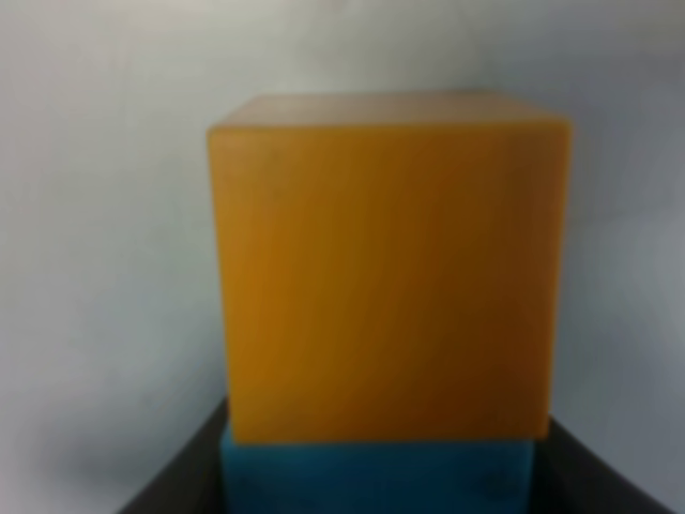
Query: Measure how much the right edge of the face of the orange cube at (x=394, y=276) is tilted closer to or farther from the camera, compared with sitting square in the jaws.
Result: 0 degrees
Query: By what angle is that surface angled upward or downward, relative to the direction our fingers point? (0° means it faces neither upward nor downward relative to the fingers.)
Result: 1 degree upward
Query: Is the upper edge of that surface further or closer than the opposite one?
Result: closer
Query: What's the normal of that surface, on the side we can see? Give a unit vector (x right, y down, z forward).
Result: [0.02, 0.37, -0.93]
